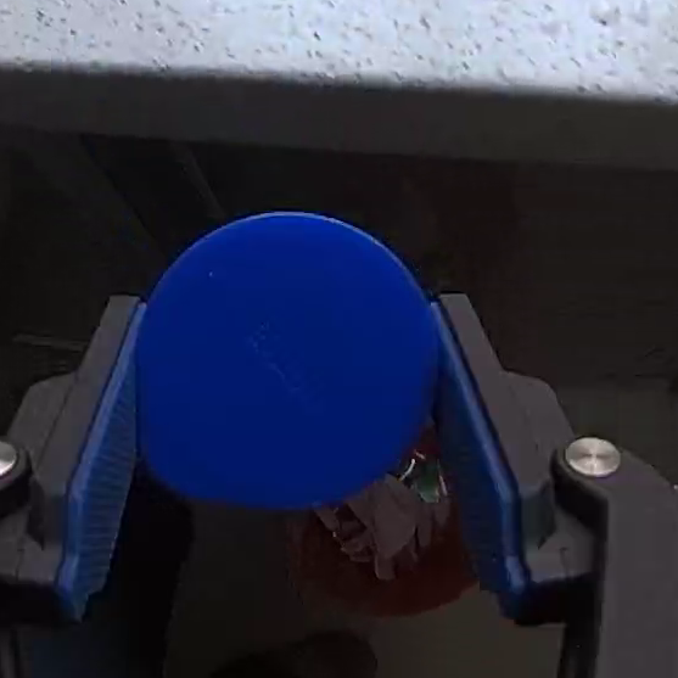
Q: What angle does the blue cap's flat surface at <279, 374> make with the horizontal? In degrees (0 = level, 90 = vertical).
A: 12°
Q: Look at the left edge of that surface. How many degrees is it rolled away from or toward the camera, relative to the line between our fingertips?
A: away by 2°
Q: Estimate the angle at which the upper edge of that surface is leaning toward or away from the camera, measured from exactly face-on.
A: toward by 3°
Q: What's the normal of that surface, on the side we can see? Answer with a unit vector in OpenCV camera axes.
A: (0.03, 0.01, -1.00)
